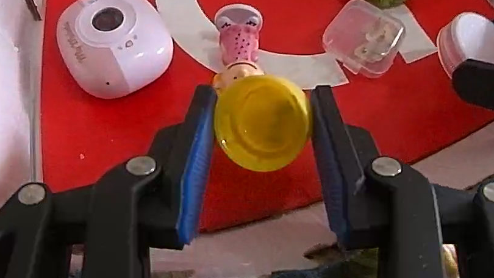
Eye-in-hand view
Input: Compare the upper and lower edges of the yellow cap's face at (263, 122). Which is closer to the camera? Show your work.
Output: Normal (right, down, forward): x=-0.16, y=0.32, z=-0.93
Result: The upper edge.
